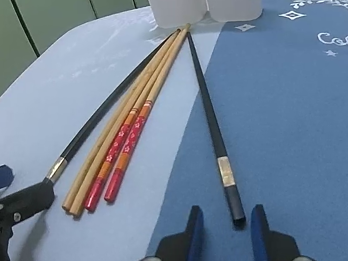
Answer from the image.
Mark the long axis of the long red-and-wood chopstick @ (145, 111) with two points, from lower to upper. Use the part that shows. (108, 202) and (189, 24)
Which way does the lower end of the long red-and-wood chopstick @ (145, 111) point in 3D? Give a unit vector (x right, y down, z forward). x=-0.23, y=0.71, z=-0.66
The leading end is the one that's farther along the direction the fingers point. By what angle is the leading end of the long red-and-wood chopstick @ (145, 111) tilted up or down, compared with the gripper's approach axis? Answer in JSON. {"direction": "up", "degrees": 35}
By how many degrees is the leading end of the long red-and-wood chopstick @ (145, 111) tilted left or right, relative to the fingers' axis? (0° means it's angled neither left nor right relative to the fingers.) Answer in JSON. {"direction": "right", "degrees": 7}
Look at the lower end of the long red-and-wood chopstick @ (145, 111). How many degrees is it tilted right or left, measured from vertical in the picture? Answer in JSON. {"direction": "left", "degrees": 25}
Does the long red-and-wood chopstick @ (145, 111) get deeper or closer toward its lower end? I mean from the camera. closer
